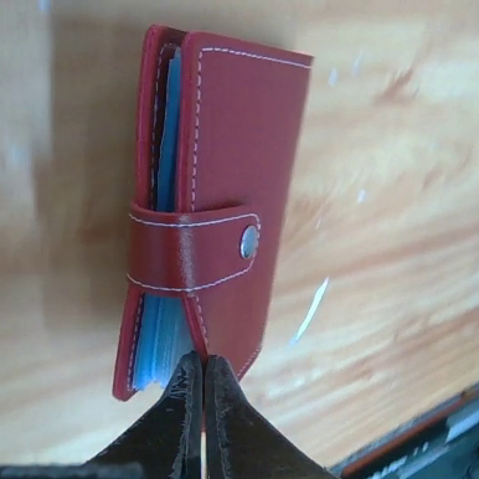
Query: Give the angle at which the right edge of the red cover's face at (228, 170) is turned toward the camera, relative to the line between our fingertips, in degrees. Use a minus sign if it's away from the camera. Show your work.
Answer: Normal (right, down, forward): x=0.83, y=0.15, z=-0.54
Line between the fingertips: x=1.00, y=0.02, z=0.06
Result: -53
